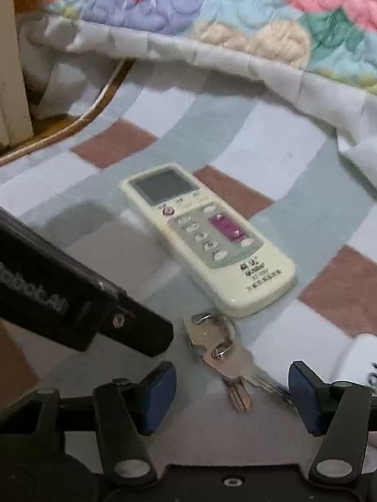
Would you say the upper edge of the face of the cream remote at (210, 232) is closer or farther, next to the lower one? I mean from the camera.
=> farther
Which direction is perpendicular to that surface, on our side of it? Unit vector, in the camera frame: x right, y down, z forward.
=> x=-0.03, y=-0.68, z=-0.73
